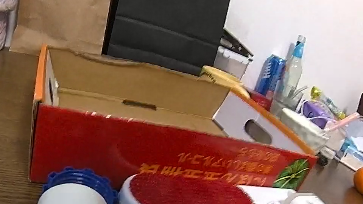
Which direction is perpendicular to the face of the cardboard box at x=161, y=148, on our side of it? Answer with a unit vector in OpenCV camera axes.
[0.38, 0.38, -0.84]
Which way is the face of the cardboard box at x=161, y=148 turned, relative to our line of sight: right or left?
right
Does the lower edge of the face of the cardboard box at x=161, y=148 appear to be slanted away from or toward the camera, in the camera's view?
away
